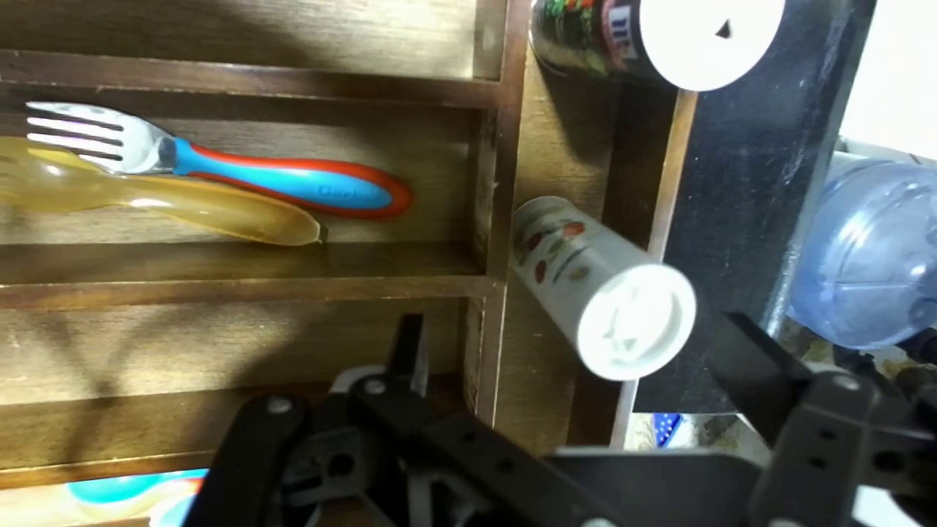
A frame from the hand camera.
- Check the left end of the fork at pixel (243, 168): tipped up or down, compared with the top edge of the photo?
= Up.
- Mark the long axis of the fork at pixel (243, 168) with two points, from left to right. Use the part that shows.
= (24, 121) and (411, 204)
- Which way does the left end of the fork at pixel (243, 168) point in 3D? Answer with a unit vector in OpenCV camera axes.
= [-0.96, -0.19, -0.18]
